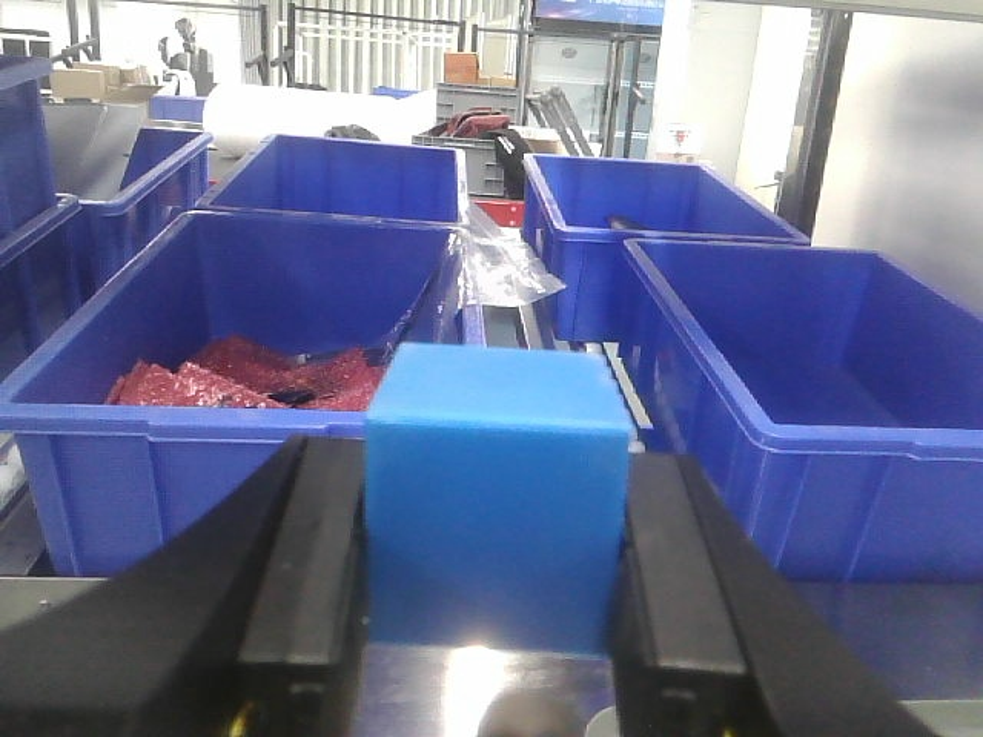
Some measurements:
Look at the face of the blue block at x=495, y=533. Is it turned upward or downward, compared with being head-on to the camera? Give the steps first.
Normal (right, down, forward): [-0.03, 0.52, -0.85]
Result: down
